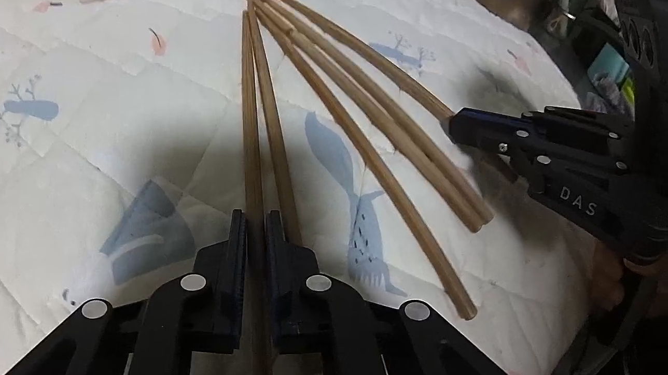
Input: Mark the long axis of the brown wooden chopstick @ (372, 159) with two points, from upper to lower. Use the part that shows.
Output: (254, 9) and (471, 318)
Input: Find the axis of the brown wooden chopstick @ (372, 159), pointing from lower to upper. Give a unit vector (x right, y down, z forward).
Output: (-0.51, -0.81, 0.29)
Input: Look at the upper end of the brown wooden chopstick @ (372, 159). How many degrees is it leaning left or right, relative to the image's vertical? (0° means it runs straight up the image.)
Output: left by 35 degrees
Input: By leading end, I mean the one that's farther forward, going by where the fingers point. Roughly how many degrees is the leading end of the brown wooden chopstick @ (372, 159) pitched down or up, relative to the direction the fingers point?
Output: up by 39 degrees
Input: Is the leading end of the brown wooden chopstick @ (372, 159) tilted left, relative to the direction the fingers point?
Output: yep
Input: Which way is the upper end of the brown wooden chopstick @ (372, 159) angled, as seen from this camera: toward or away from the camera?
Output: away from the camera
